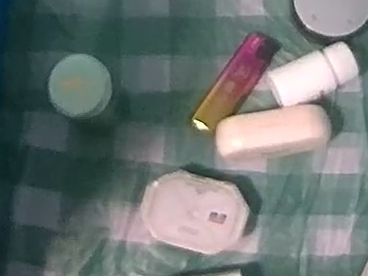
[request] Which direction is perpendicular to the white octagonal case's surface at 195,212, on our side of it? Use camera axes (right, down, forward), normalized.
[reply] x=-0.09, y=-0.08, z=-0.99
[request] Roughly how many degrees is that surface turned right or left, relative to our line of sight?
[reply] 4 degrees left
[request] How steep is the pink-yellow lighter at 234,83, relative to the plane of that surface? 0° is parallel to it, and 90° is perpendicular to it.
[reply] 0 degrees
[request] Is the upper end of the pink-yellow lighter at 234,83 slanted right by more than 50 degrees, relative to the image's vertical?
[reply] No
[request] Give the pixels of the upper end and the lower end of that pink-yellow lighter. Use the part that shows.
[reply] 267,34 and 199,131
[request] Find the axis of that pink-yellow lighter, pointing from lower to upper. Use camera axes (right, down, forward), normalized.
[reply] x=0.57, y=-0.82, z=0.02
